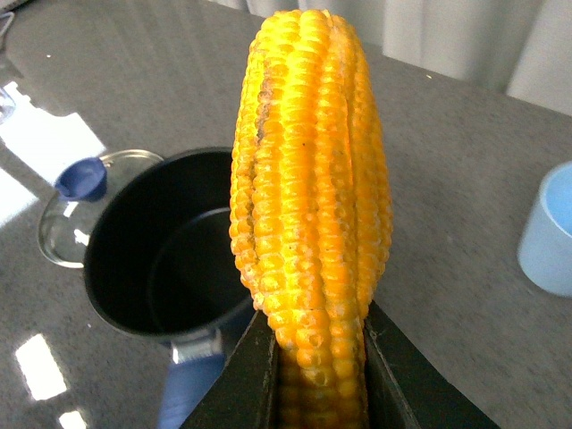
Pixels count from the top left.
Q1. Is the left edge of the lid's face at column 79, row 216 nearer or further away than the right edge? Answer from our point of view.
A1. further away

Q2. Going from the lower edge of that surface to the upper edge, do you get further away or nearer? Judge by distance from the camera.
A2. further away

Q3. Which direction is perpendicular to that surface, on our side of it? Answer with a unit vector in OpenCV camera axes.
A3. [-0.16, -0.58, -0.80]

